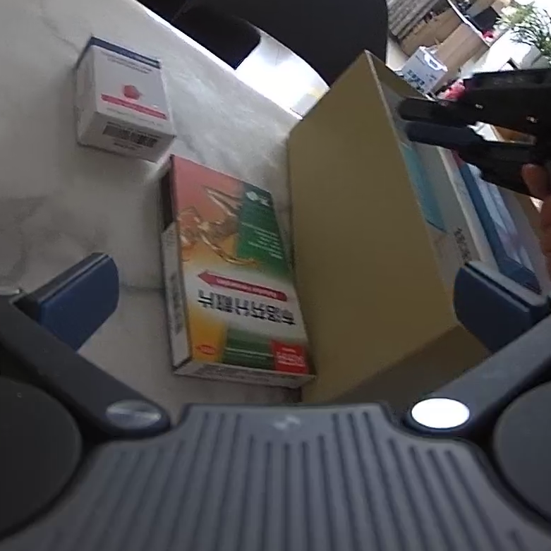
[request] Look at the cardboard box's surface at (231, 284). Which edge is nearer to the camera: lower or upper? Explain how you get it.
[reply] Normal (right, down, forward): x=0.62, y=-0.50, z=-0.60
Result: Lower
